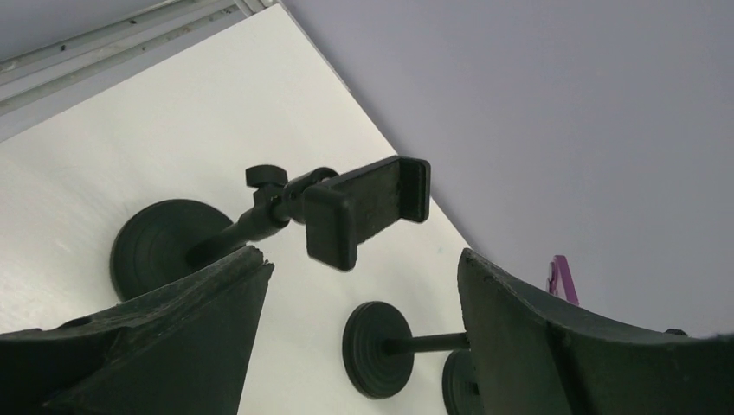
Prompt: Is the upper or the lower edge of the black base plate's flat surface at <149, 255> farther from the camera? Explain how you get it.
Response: Normal (right, down, forward): x=0.64, y=-0.26, z=-0.72
Result: the upper edge

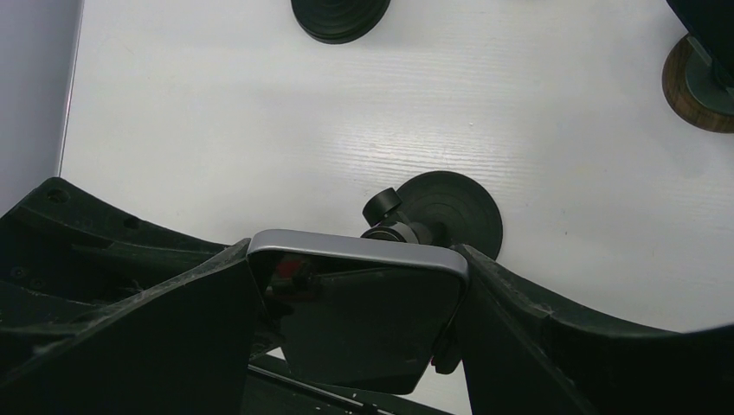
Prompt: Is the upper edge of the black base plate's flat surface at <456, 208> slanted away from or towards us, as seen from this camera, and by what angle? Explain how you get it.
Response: Normal (right, down, forward): x=-0.28, y=-0.01, z=-0.96
Result: 0 degrees

